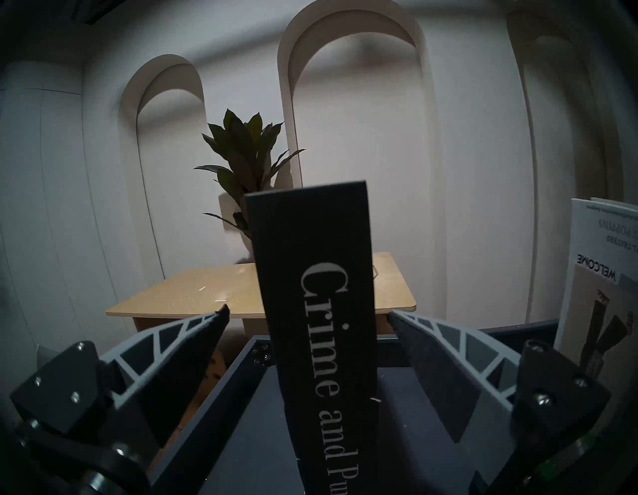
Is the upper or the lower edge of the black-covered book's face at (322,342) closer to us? upper
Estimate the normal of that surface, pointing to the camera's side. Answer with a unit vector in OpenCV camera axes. x=0.04, y=0.21, z=-0.98
